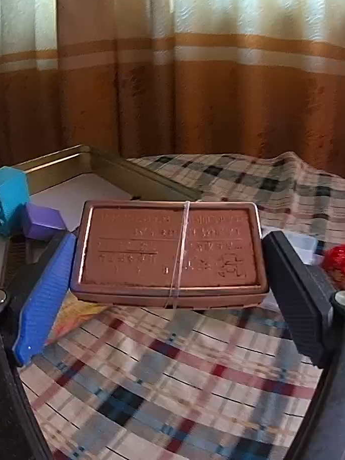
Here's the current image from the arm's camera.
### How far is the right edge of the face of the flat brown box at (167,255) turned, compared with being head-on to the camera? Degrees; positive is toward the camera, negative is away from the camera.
1

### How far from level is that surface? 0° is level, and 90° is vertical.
24°

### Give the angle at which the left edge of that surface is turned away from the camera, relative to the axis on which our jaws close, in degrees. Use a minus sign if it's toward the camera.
1

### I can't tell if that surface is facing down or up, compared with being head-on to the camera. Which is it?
up

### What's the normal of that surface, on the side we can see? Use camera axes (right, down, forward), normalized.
x=0.00, y=-0.50, z=-0.86

